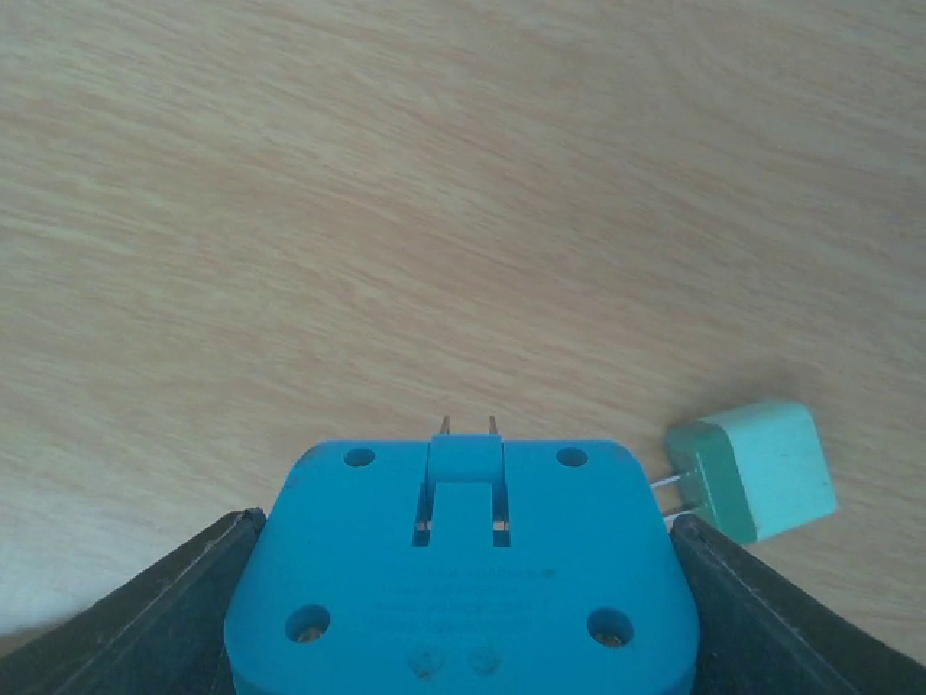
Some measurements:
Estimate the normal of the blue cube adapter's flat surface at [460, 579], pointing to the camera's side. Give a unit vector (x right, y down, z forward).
[-0.01, -0.90, -0.45]
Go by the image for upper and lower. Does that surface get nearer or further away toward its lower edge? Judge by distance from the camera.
Nearer
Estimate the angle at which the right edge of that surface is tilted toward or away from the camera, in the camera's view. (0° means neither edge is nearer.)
1 deg toward
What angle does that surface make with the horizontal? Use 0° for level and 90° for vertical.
62 deg
